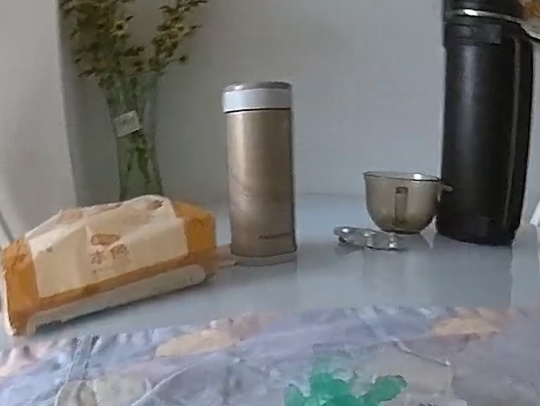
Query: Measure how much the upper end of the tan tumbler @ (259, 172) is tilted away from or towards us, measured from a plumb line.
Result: Away from us by 1 deg
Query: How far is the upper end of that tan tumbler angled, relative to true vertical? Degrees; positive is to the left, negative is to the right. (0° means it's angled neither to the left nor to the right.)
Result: -1
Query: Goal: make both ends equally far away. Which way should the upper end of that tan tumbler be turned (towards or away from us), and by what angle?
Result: Turn it away from us by 4 deg
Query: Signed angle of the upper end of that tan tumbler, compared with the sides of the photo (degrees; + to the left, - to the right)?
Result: 1
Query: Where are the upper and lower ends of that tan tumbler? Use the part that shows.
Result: (259, 82) and (261, 264)
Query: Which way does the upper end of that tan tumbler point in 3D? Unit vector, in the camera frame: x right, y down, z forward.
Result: x=-0.02, y=-0.99, z=-0.12
